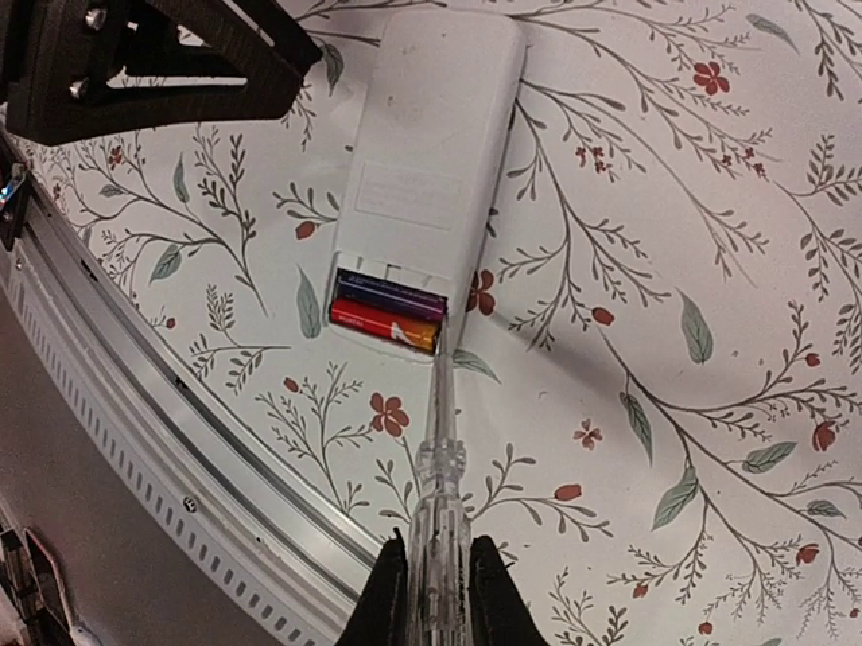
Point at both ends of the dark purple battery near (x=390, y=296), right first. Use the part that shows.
(x=446, y=312) and (x=335, y=280)
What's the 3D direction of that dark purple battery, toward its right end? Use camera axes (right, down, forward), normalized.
[0.93, 0.28, -0.26]
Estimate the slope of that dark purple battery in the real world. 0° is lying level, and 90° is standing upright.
1°
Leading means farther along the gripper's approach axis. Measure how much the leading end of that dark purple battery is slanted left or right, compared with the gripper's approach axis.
left by 69°
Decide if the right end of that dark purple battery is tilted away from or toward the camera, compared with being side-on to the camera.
toward
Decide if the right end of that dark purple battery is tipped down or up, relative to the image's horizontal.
down
